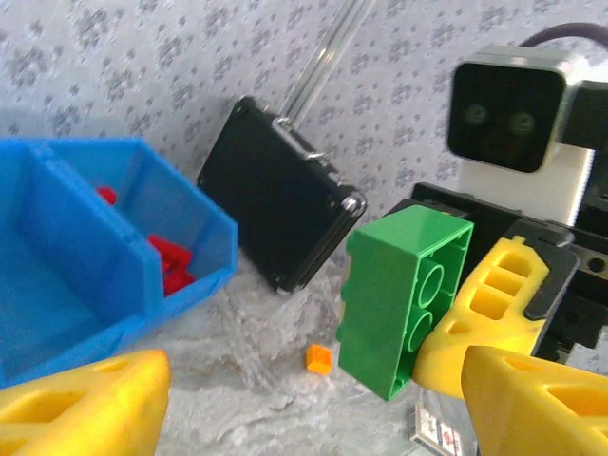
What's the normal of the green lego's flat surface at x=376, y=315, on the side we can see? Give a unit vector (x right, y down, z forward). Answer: [-0.67, 0.31, -0.68]
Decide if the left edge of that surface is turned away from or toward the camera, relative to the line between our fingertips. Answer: away from the camera
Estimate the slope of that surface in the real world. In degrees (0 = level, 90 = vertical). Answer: 74°
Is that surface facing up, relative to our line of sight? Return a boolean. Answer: false
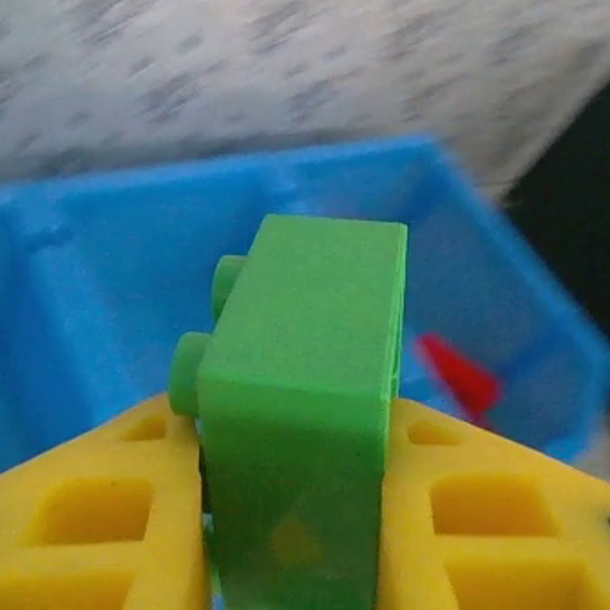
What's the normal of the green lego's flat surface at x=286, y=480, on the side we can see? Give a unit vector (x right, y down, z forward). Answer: [-0.16, 0.57, -0.81]
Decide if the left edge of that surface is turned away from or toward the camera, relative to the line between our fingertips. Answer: away from the camera
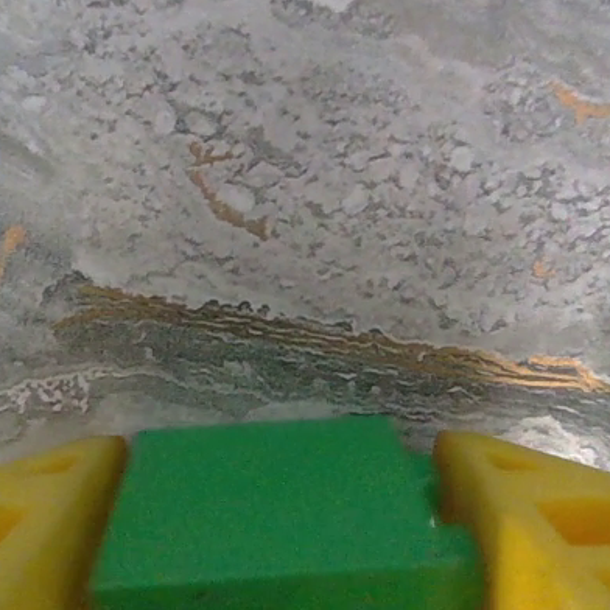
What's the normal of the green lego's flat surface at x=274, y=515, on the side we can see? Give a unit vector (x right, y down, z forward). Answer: [0.00, -0.91, -0.41]
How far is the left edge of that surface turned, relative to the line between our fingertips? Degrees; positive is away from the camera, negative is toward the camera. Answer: 1
